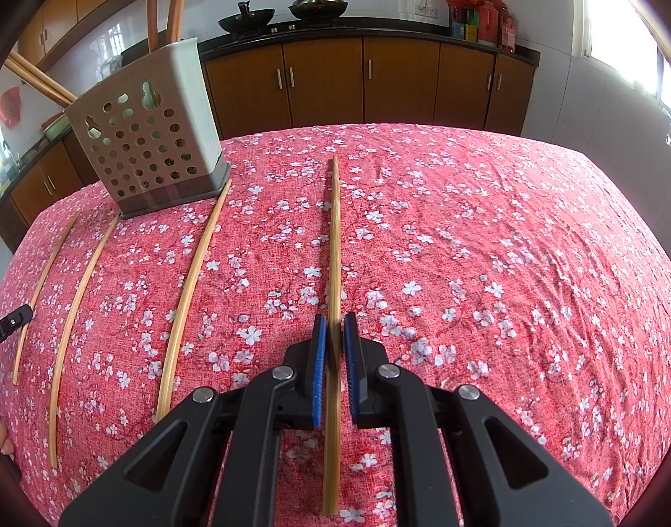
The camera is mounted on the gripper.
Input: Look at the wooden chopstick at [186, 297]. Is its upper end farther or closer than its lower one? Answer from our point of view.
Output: Farther.
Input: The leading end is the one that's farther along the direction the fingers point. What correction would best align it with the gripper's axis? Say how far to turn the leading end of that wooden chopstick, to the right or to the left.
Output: Turn it right by 2°.
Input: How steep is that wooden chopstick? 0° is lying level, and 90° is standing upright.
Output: 1°.
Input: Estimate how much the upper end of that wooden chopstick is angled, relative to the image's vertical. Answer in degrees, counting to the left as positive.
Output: -16
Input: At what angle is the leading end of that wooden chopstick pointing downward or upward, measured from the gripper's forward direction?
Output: Up by 36°.
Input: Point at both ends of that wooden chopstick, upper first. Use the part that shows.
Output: [230, 179] and [162, 420]
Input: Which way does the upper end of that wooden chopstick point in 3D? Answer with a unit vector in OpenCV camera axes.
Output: [-0.03, -0.79, 0.61]
